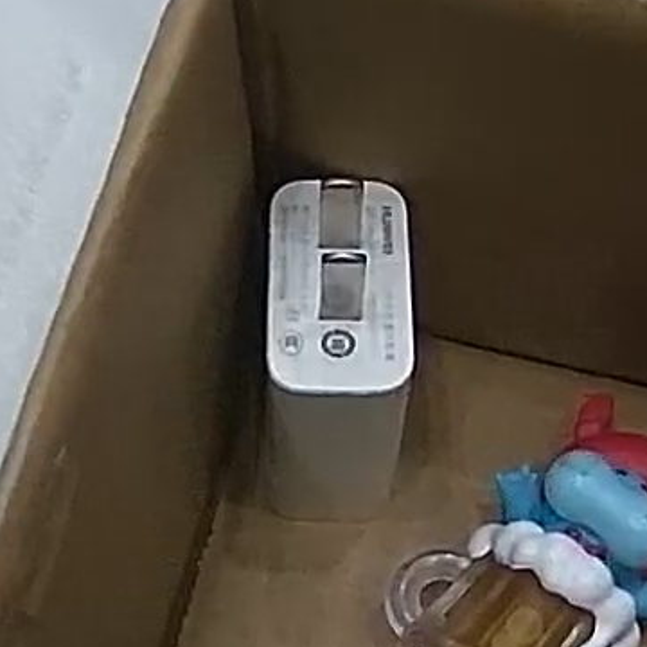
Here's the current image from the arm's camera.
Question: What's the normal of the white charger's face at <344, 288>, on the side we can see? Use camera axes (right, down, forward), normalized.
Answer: x=0.03, y=-0.44, z=-0.90

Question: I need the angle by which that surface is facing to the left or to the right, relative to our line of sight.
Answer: right by 3°

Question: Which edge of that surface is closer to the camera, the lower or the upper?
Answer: lower

